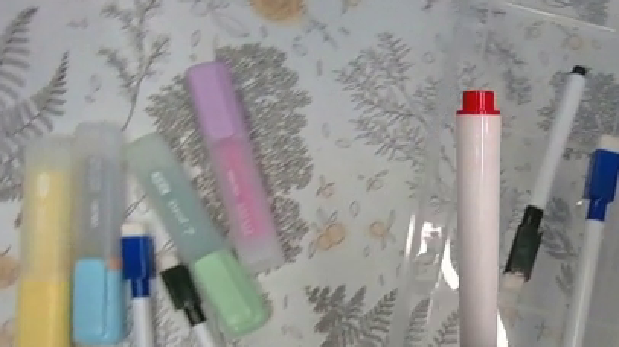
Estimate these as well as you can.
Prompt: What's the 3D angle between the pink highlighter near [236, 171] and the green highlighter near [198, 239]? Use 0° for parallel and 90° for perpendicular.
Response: 16 degrees

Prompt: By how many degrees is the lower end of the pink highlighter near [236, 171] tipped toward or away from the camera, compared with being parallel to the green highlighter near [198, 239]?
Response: 8 degrees away

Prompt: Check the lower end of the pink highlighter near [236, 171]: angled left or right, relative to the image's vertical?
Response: Right

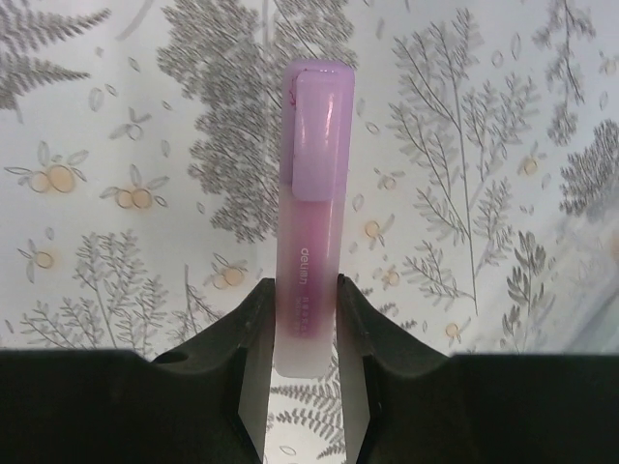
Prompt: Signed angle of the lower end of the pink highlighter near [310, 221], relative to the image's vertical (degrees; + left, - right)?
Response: 3

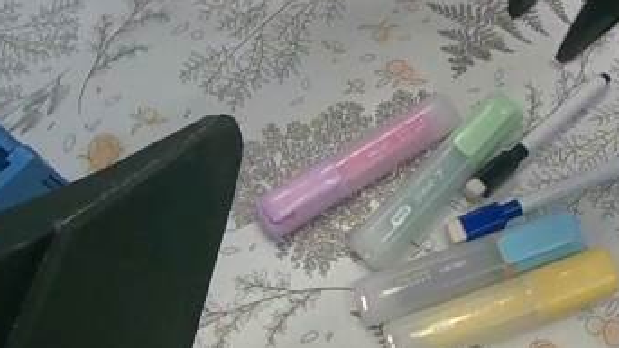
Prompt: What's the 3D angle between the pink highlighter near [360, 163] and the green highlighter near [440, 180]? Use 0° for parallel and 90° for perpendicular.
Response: 14 degrees

